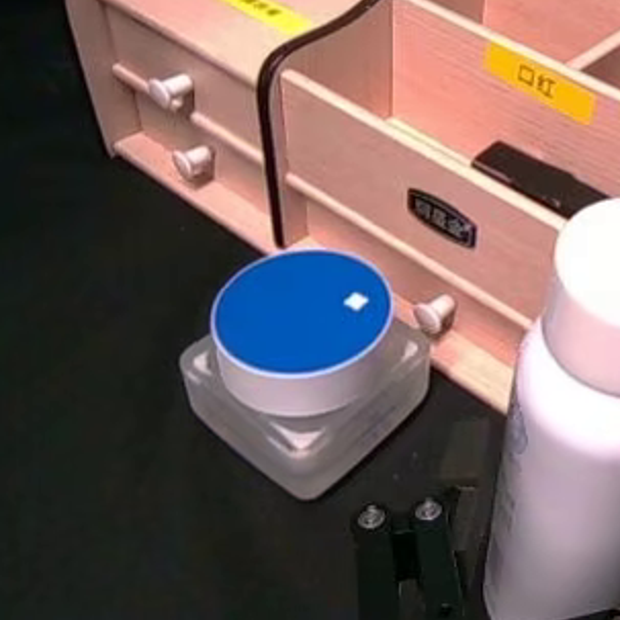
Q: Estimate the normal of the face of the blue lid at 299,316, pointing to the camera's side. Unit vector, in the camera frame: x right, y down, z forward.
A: (-0.10, -0.68, -0.72)
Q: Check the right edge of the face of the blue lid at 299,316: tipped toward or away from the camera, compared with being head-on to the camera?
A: toward the camera
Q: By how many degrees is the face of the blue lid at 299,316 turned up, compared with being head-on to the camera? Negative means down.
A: 43
